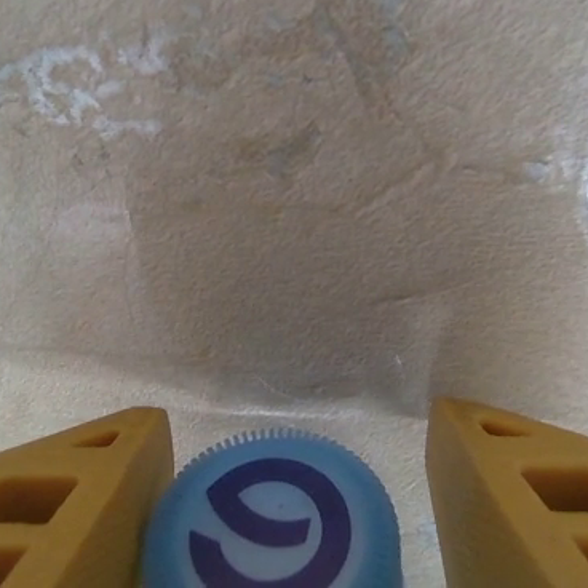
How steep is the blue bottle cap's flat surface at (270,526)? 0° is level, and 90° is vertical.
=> 86°
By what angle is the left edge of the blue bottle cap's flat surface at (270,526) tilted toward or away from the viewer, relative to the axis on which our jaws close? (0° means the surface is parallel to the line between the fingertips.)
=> away from the viewer by 2°
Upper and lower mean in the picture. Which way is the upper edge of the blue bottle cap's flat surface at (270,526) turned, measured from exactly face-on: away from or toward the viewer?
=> away from the viewer
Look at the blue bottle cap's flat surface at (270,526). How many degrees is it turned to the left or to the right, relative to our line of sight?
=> to the left by 4°
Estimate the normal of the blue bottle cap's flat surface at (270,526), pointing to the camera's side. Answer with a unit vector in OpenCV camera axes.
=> (-0.03, -0.74, -0.67)
